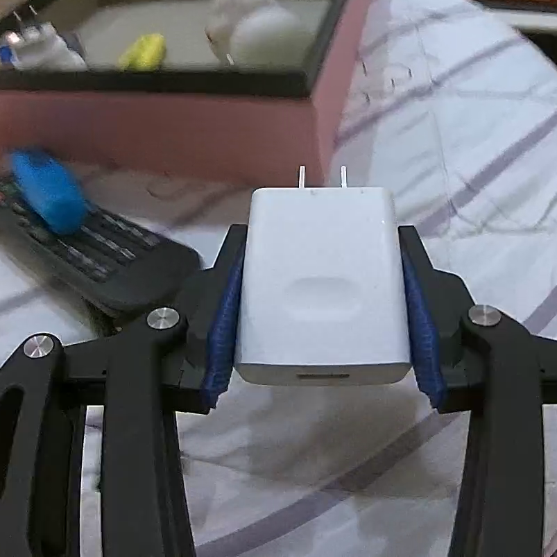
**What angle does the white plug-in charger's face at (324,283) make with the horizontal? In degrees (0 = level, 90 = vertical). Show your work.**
Normal (right, down, forward): (-0.10, -0.46, -0.88)
Up: (-0.15, -0.53, -0.83)
Result: 6 degrees

